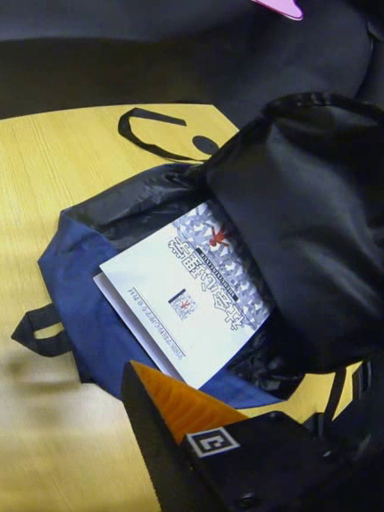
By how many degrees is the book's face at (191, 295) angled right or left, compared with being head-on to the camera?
Right by 27 degrees.
